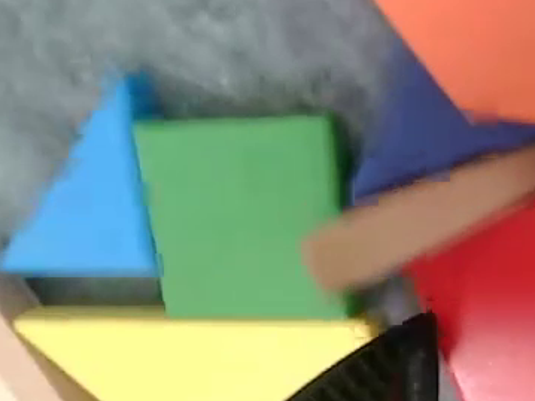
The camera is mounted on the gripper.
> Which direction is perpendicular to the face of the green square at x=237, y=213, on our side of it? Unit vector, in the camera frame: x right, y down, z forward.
[-0.42, 0.20, -0.88]
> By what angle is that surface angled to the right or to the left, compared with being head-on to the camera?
28° left
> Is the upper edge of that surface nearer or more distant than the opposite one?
nearer
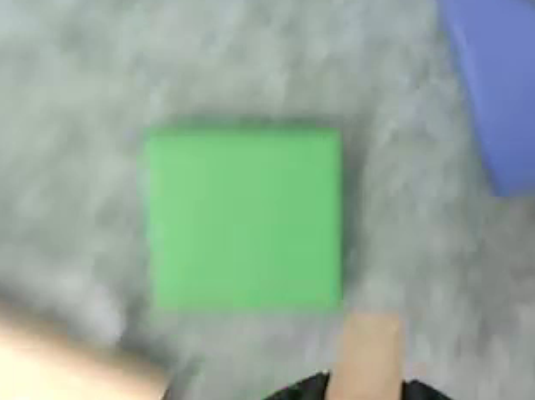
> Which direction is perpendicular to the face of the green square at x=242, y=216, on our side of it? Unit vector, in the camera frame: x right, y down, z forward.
[-0.06, 0.18, -0.98]
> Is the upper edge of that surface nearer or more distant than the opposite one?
nearer
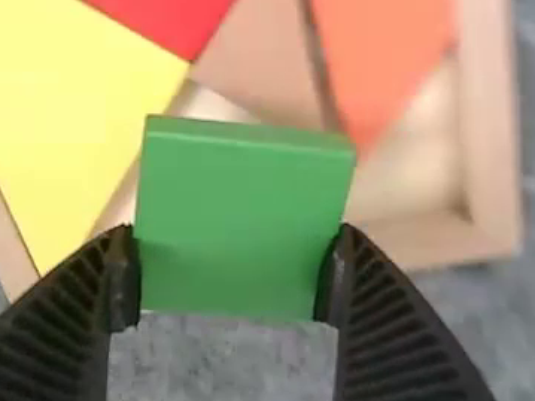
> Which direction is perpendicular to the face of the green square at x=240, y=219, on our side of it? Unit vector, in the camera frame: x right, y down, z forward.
[0.04, 0.55, -0.83]
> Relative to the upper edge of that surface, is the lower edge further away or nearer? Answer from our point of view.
further away
